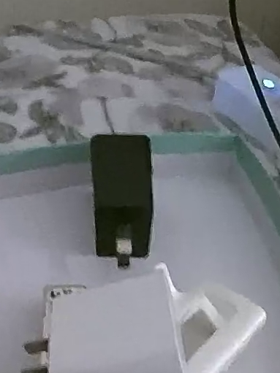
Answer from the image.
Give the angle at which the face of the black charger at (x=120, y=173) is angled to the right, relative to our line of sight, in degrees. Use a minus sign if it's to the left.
0
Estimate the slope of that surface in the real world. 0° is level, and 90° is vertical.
7 deg
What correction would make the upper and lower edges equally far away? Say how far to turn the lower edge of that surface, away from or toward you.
Turn it away from me by 43 deg
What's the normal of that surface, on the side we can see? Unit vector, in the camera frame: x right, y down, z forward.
[0.03, -0.66, -0.75]
